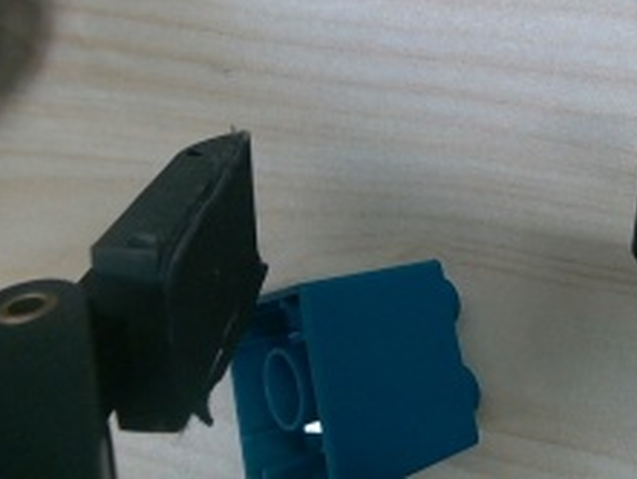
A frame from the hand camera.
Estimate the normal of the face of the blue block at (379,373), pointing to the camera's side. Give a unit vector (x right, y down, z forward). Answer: (0.47, -0.14, -0.87)
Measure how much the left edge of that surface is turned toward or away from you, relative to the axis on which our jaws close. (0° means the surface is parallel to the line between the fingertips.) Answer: toward by 34°
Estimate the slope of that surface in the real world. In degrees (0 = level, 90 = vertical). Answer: 40°
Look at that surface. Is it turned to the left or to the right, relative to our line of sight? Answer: right
